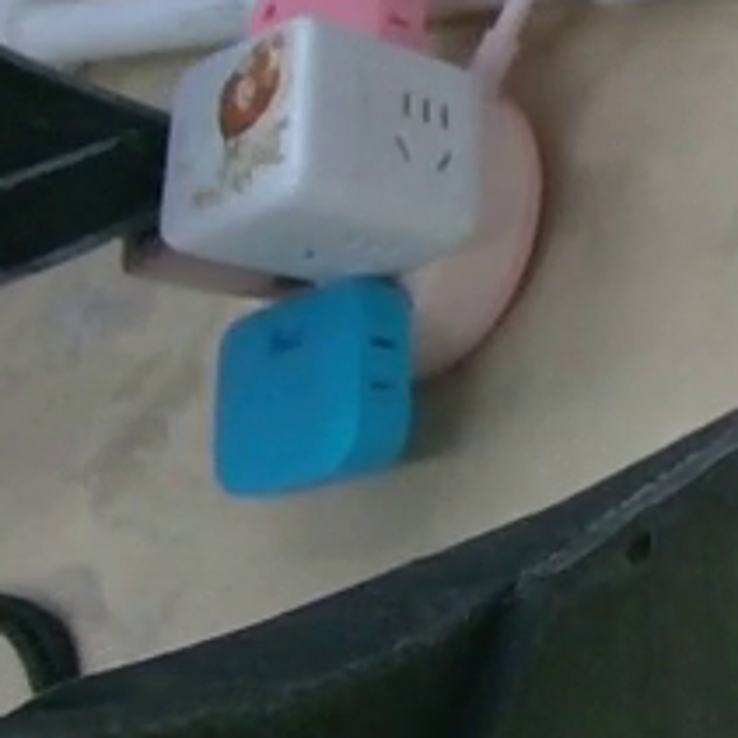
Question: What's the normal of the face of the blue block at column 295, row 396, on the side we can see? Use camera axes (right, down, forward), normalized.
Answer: (-0.75, -0.20, -0.64)

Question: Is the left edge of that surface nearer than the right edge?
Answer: No

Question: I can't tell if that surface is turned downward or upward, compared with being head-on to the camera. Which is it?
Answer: Up

